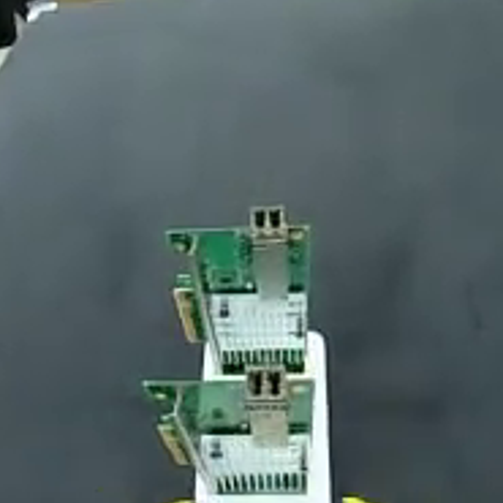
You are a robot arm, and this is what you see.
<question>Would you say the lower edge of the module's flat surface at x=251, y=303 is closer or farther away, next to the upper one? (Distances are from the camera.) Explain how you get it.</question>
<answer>Normal (right, down, forward): x=-0.06, y=0.75, z=-0.66
Result: farther away</answer>
